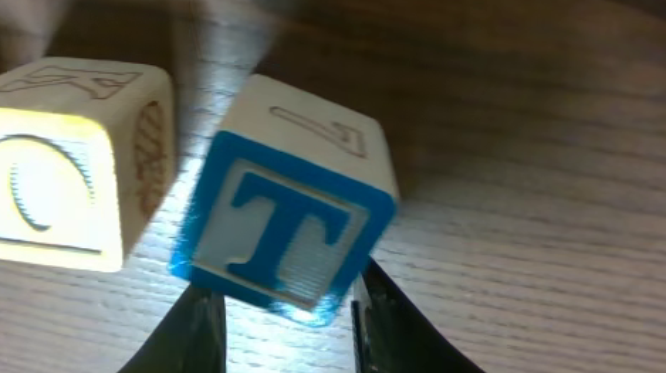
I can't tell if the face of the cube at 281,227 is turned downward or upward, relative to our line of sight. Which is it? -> down
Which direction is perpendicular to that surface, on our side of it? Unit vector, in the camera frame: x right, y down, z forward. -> (0.06, 0.38, -0.92)
